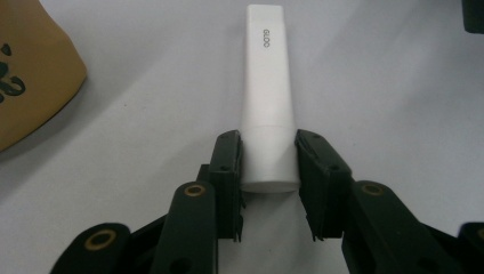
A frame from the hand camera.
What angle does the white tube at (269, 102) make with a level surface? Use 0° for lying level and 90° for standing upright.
3 degrees
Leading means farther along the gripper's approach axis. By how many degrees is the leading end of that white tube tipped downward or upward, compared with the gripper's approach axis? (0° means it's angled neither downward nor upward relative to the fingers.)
49 degrees up
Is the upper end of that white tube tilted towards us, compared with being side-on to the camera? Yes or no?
no
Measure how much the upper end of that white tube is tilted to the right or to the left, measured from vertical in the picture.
1 degree left
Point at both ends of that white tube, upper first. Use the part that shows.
(267, 3) and (270, 192)
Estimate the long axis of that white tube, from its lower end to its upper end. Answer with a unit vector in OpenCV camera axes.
[0.03, -0.92, 0.40]
